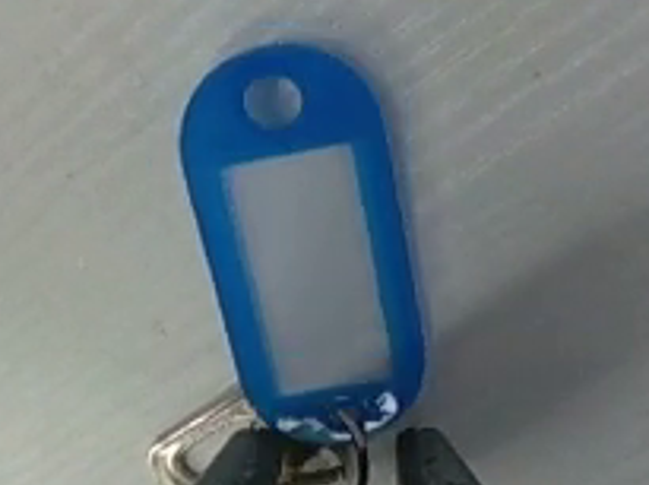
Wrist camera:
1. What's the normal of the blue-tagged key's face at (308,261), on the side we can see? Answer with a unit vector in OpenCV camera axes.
[-0.13, 0.38, -0.92]
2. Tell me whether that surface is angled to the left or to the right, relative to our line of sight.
To the left
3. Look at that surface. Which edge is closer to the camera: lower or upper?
The upper edge
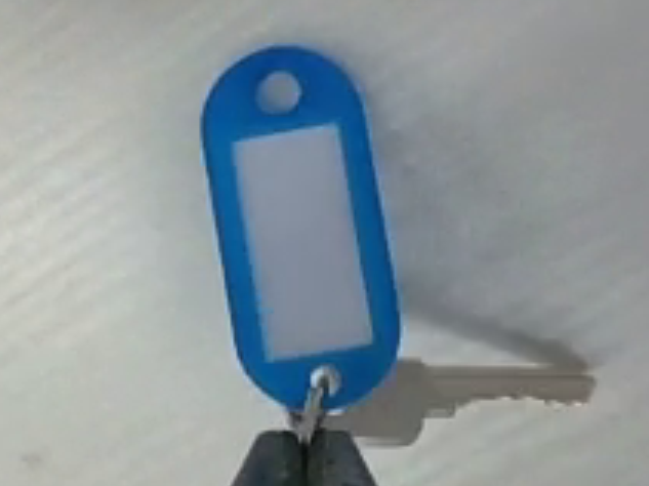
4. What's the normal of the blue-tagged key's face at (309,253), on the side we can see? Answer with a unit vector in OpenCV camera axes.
[0.07, 0.07, -0.99]
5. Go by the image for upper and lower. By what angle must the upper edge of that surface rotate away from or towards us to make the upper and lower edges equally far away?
Turn it 5 degrees away from us
